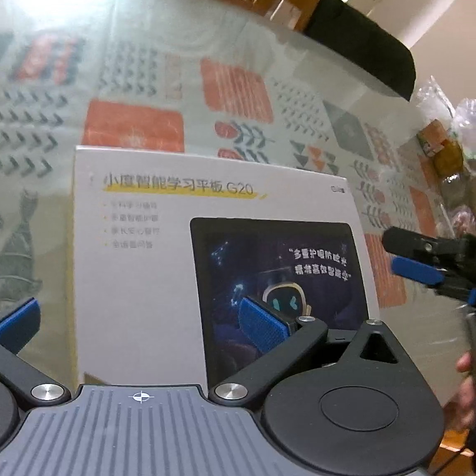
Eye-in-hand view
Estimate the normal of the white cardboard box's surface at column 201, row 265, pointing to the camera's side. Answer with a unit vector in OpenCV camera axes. (0.49, -0.33, -0.80)
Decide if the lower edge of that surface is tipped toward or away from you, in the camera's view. toward
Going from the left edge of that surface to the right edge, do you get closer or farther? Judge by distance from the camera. farther
